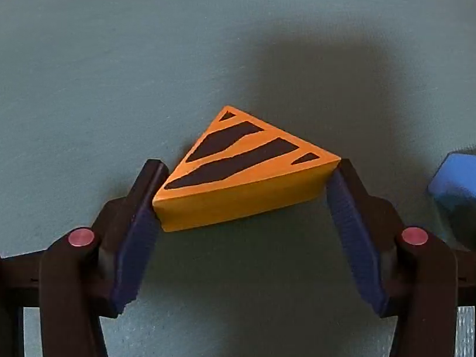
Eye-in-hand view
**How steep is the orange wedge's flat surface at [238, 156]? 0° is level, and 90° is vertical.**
7 degrees

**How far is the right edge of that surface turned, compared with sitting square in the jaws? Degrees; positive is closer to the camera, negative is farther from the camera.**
-1

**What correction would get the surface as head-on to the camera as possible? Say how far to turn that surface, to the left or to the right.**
0 degrees

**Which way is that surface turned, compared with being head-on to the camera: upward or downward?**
upward

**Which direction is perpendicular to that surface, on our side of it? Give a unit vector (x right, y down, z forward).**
[0.00, -0.47, -0.88]

